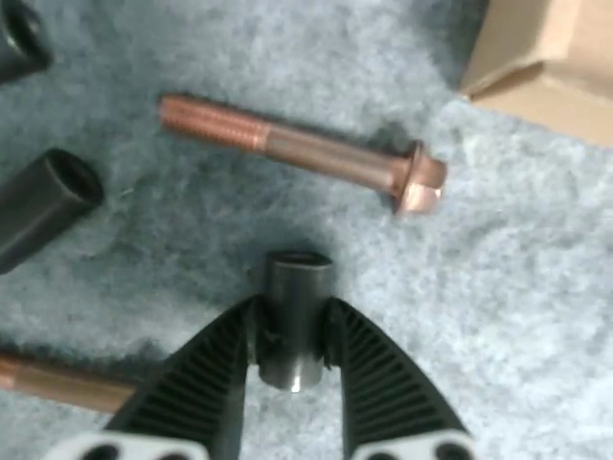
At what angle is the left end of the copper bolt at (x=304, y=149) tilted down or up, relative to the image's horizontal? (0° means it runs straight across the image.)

Up by 17°.

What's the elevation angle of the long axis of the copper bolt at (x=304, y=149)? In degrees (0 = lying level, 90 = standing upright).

3°.

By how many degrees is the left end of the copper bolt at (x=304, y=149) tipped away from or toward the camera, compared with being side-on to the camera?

Away by 7°.

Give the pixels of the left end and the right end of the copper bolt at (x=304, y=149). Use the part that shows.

(x=158, y=105) and (x=442, y=190)

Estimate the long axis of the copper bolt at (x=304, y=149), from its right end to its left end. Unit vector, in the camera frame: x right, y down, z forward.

[-0.96, -0.29, 0.05]

